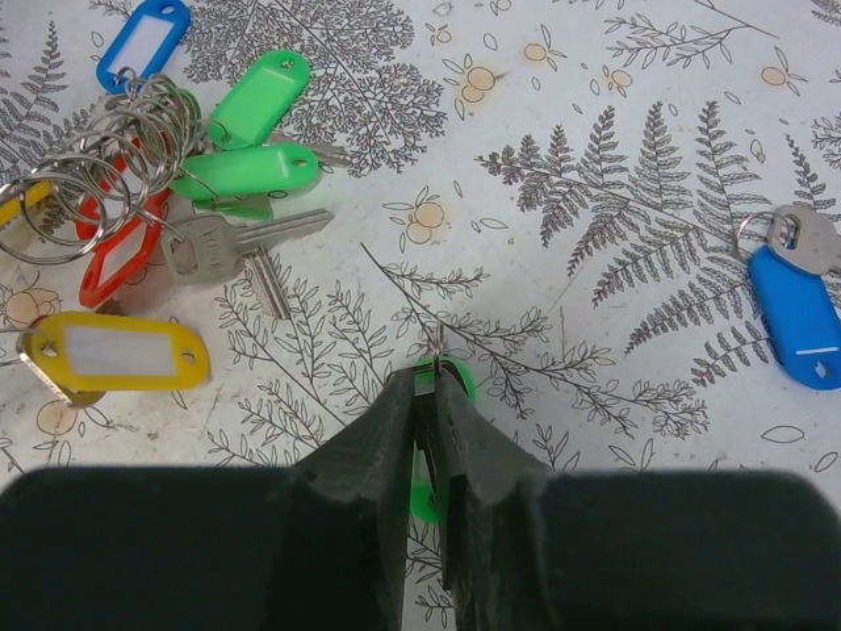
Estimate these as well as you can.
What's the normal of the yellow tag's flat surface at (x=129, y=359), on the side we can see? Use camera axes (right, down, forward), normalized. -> (0.78, -0.43, -0.44)
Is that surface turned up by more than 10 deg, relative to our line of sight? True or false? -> true
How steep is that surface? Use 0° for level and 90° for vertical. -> 58 deg
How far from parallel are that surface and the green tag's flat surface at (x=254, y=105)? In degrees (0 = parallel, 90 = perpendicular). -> 56 deg
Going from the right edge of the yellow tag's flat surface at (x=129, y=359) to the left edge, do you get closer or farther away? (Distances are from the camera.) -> closer
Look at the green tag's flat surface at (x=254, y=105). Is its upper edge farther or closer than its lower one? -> farther
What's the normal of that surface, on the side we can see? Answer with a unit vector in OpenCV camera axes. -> (0.00, -0.32, -0.95)
